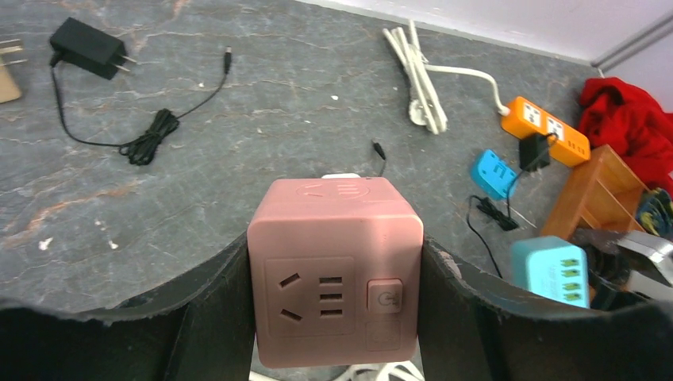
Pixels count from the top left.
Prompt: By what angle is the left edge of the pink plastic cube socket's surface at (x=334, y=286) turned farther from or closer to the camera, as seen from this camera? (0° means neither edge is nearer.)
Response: closer by 2°

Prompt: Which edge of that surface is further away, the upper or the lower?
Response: lower

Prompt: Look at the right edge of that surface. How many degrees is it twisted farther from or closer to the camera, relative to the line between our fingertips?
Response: farther by 3°

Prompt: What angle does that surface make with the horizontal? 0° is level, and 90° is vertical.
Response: 38°

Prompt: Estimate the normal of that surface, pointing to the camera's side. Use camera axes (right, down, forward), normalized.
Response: (0.04, 0.23, -0.97)

